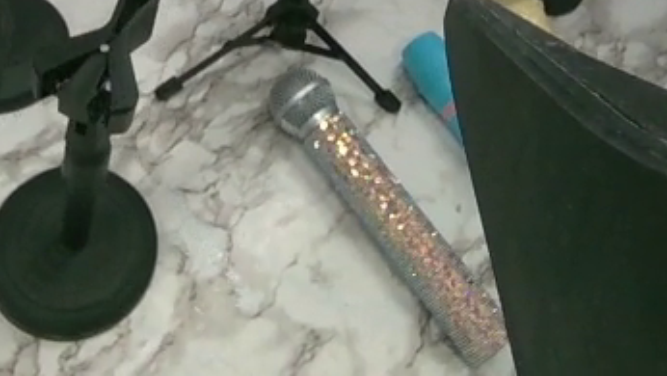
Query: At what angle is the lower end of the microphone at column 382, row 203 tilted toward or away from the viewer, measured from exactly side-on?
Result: 2 degrees toward the viewer.
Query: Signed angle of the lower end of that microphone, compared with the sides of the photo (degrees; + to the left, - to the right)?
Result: -37
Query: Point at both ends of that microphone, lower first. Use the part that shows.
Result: column 496, row 352 and column 284, row 75
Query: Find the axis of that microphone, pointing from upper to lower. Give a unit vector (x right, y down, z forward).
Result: [0.61, 0.79, -0.08]
